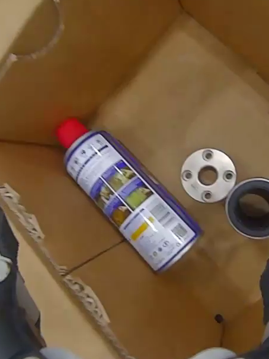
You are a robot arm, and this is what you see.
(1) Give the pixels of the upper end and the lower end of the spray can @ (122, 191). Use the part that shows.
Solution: (62, 124) and (181, 257)
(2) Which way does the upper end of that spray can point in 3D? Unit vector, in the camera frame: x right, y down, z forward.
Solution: (-0.65, -0.71, 0.28)
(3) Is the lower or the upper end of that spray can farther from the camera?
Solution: upper
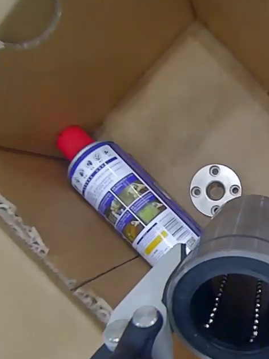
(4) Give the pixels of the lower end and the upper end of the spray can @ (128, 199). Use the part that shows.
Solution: (181, 258) and (64, 129)
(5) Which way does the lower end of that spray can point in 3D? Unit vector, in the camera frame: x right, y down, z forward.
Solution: (0.61, 0.70, -0.37)
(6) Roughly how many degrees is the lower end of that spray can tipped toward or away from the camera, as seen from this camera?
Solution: 21 degrees toward
